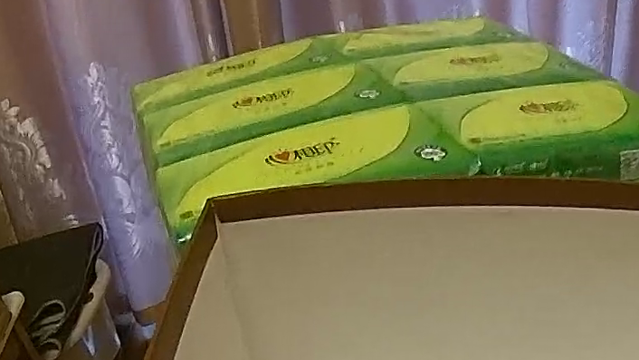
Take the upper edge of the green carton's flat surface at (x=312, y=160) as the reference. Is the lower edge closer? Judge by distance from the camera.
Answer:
Yep.
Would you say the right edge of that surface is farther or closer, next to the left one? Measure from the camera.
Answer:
Closer.
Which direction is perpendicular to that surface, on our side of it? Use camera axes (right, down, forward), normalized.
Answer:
x=-0.10, y=-0.87, z=-0.49
